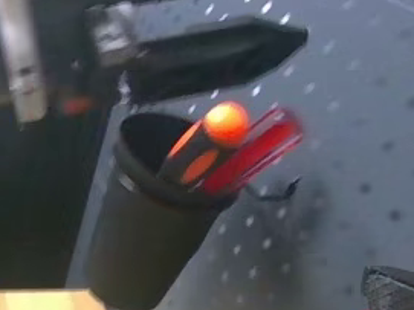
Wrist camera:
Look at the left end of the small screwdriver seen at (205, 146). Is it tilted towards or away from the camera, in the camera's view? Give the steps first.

Ends: left (167, 182); right (245, 109)
Axis, right to left (right, down, forward): [-0.63, 0.60, 0.49]
Result: Away

